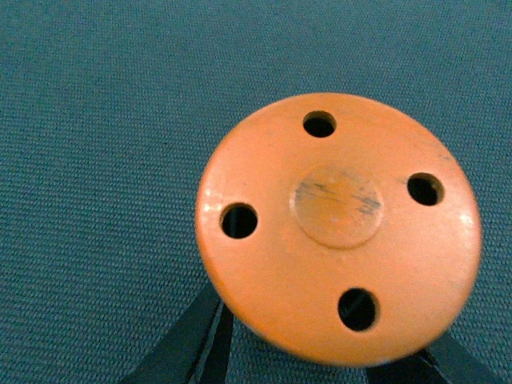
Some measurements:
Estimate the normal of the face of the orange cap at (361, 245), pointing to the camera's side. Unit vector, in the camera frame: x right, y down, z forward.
x=-0.01, y=-0.23, z=-0.97

